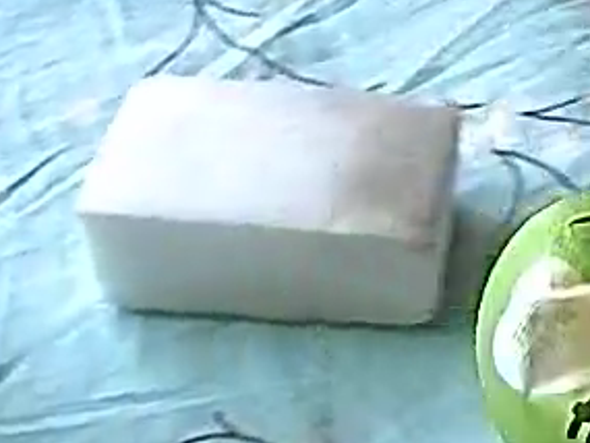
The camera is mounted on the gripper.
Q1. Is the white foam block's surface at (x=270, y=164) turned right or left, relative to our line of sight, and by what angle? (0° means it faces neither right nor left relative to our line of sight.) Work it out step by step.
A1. Normal (right, down, forward): (-0.08, -0.71, -0.70)
Result: 8° left

